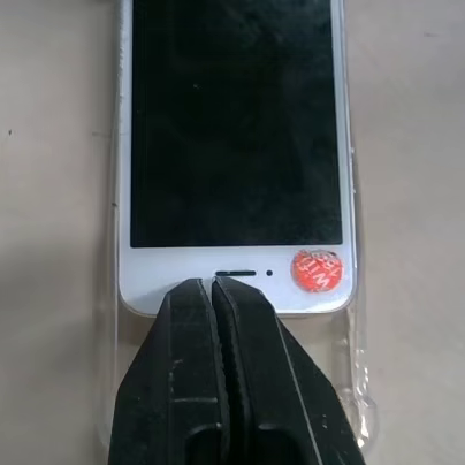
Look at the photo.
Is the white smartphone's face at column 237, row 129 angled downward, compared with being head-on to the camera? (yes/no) no
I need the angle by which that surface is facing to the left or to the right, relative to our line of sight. 4 degrees to the right
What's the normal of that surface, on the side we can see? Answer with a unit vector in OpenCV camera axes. (0.06, -0.13, -0.99)
